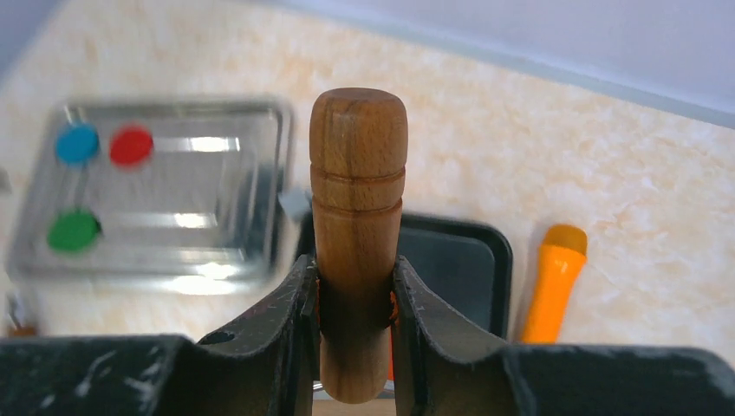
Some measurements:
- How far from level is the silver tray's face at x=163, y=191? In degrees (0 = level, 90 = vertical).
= 1 deg
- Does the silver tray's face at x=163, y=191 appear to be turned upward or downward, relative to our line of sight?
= Up
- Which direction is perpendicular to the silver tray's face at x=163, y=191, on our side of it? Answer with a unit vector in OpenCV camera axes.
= x=-0.07, y=-0.29, z=-0.95
